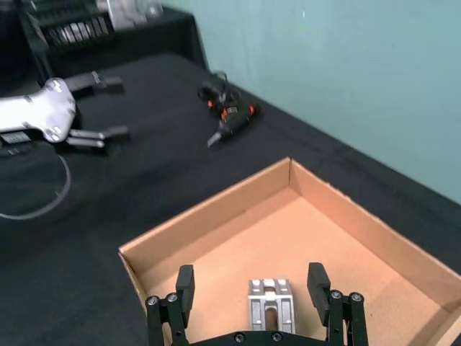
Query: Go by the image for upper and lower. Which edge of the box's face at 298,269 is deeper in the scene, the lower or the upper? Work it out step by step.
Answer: Normal (right, down, forward): (-0.07, -0.75, -0.66)
Result: Upper.
